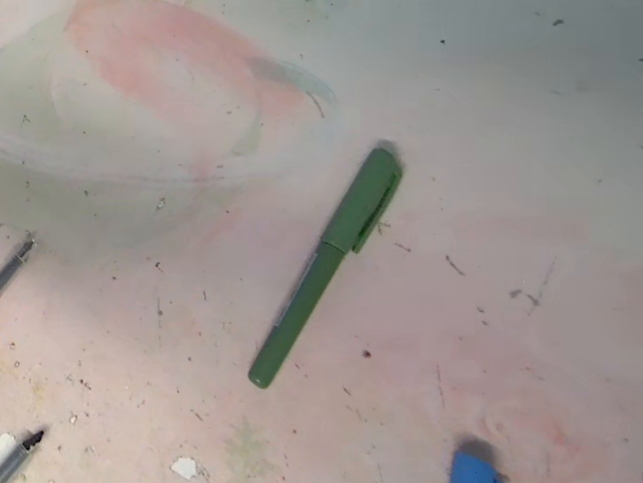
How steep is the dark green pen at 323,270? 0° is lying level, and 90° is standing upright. 2 deg.
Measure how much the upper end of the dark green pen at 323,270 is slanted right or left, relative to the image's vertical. Right by 31 deg.
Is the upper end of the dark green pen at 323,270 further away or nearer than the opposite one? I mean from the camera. Further away.
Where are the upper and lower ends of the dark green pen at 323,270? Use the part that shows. 393,152 and 254,384
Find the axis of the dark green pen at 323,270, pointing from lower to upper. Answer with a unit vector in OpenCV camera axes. (0.49, -0.85, 0.21)
